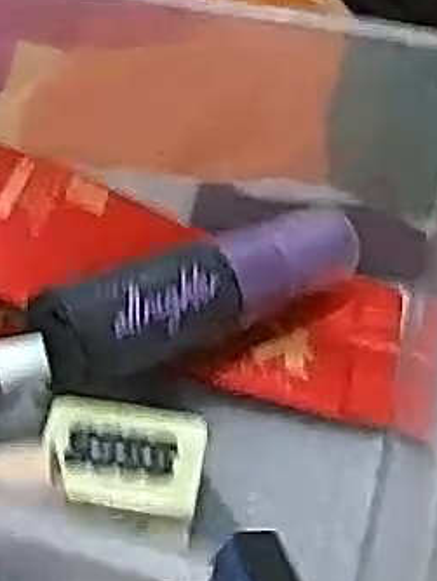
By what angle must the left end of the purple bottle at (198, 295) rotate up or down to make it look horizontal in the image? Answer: turn it 23° up
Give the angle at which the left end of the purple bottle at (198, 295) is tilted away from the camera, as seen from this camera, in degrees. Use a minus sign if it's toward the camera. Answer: -35
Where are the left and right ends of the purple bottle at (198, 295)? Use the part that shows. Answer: (41, 361) and (354, 228)
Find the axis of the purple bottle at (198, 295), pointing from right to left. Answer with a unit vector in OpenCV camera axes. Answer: x=-0.75, y=0.32, z=-0.57
